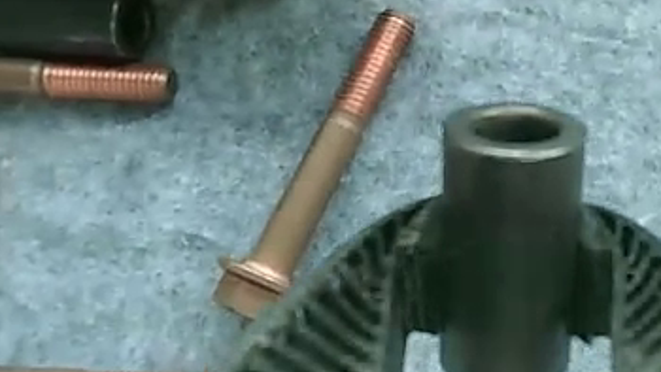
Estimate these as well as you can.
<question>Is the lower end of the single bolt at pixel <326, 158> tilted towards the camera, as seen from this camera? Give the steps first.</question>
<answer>Ends: lower <243, 316>; upper <402, 13>
Axis, upper to lower (right, down, forward): x=-0.44, y=0.89, z=-0.13
Result: yes</answer>
